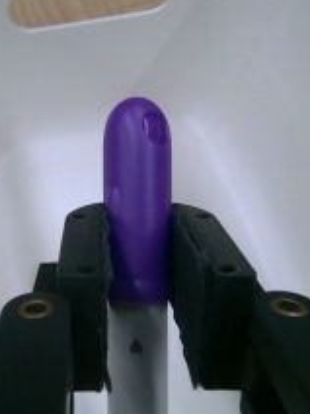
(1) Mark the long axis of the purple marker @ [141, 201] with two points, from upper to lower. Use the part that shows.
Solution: [137, 98] and [145, 303]
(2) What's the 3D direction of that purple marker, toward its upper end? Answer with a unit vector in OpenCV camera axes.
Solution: x=-0.04, y=-0.98, z=0.18
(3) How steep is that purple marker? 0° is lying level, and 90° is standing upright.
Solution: 13°
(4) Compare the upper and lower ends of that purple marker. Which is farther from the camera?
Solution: upper
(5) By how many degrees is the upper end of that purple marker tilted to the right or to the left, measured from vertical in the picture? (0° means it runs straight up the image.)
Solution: left by 2°
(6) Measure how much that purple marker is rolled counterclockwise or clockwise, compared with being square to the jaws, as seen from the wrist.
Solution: CCW by 1°
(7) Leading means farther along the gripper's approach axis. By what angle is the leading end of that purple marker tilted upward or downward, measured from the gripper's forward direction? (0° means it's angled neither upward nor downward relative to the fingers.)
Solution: up by 62°
